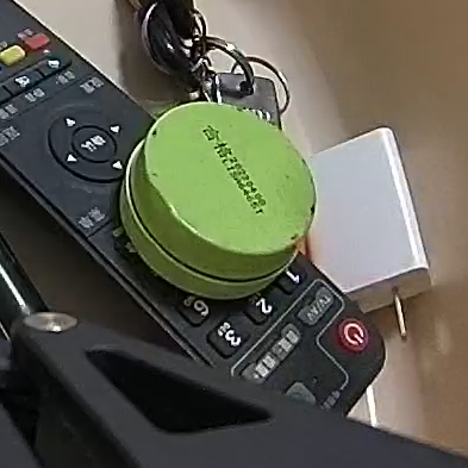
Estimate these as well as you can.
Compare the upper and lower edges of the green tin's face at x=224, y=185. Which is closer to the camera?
The lower edge.
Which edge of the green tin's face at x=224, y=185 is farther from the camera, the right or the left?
The right edge.
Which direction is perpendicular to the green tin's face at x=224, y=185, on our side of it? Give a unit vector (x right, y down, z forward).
x=0.40, y=-0.52, z=-0.76
